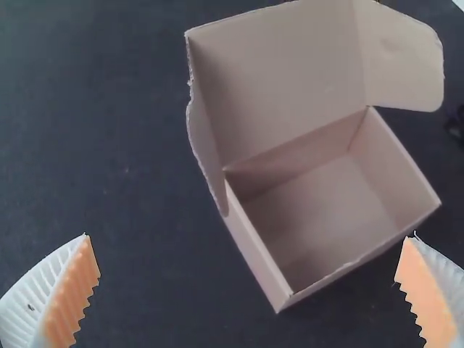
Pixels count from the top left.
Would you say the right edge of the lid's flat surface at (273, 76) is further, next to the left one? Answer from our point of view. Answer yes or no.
Yes
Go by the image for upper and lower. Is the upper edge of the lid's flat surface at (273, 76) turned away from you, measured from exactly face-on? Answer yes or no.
No
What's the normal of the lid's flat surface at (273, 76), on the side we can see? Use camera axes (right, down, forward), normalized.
x=0.40, y=0.47, z=-0.79
